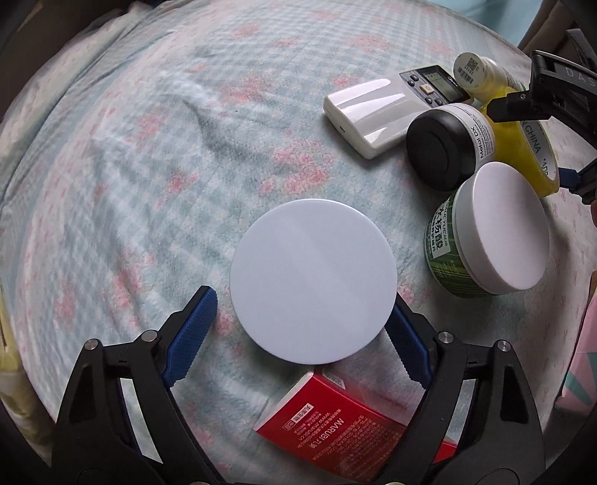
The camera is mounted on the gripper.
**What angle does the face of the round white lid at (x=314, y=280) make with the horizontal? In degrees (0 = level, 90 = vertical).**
3°

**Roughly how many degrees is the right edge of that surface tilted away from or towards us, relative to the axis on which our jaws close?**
4° towards us

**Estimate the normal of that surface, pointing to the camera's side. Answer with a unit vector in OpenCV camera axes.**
[-0.05, -0.20, -0.98]

